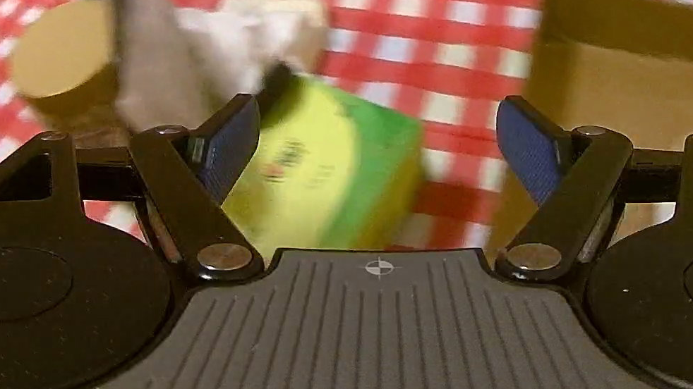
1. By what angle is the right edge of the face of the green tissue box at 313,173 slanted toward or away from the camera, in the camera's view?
Toward by 10 degrees.
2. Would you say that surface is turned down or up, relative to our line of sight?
Up.
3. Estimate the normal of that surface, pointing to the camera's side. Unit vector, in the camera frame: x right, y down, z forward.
[-0.10, -0.46, -0.88]
